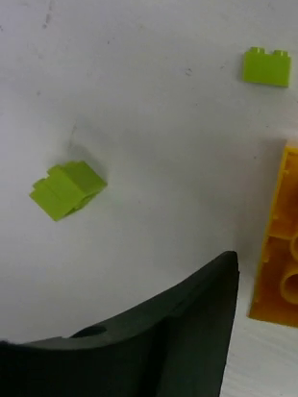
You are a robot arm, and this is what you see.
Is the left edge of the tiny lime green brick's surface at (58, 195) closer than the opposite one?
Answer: no
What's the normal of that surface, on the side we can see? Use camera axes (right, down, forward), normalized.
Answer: [-0.32, 0.14, -0.94]
